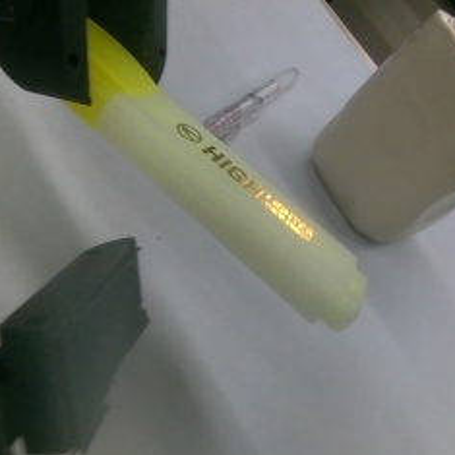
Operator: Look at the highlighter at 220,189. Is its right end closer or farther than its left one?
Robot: closer
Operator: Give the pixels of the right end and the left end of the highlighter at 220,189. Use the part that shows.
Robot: 357,315 and 64,44
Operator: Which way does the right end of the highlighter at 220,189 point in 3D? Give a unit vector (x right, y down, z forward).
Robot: [0.73, 0.68, -0.11]
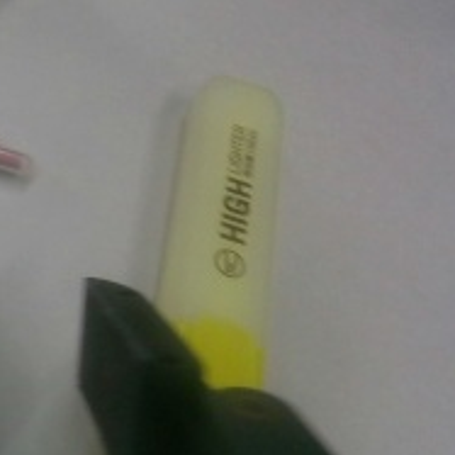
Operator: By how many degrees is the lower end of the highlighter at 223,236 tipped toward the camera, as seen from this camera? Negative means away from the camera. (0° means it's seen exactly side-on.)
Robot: 37
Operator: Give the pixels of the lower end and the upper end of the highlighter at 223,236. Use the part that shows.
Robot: 208,385 and 238,76
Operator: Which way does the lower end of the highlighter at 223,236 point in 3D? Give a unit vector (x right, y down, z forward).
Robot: [-0.05, 0.82, -0.58]
